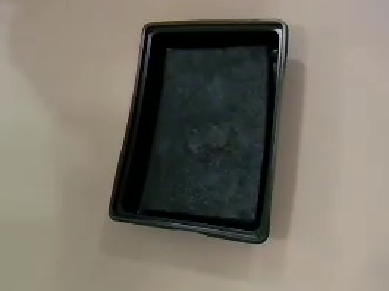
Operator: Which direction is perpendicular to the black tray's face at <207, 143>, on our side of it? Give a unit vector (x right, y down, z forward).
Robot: (-0.30, -0.37, -0.88)
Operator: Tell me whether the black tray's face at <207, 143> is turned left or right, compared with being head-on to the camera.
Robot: Left
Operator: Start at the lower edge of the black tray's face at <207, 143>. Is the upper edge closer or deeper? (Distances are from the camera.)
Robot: Deeper
